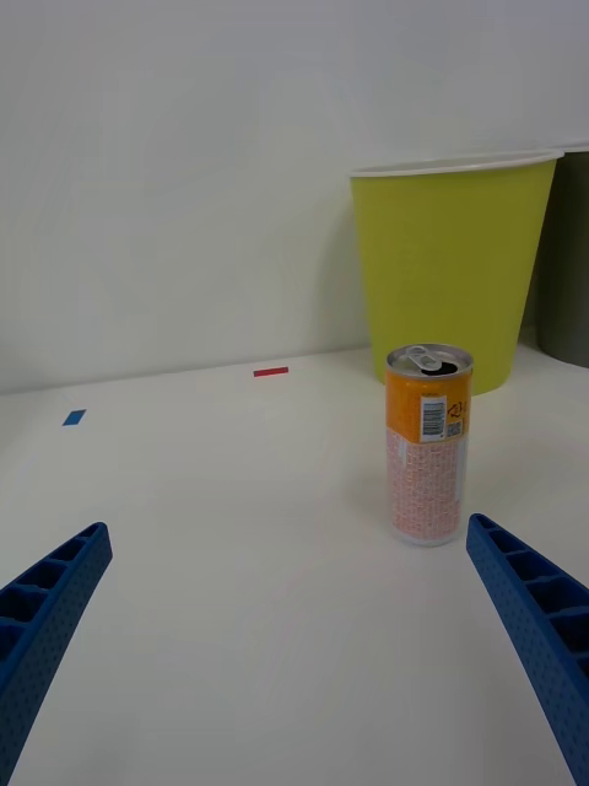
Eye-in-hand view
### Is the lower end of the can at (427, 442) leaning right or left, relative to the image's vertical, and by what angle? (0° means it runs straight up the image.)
0 degrees

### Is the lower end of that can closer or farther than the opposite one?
Farther

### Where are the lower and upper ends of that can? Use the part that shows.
(426, 544) and (427, 344)

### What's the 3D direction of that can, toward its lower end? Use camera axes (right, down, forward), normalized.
[0.11, 0.91, 0.41]

